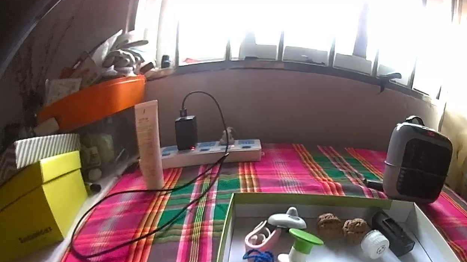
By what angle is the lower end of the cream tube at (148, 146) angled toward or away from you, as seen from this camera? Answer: 8° away from me
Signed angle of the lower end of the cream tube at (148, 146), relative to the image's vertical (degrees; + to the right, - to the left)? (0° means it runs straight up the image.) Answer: 7
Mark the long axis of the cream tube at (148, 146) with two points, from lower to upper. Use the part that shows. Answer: (155, 190) and (144, 102)
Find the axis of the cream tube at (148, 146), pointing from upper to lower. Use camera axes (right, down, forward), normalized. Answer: (0.04, 0.99, 0.13)
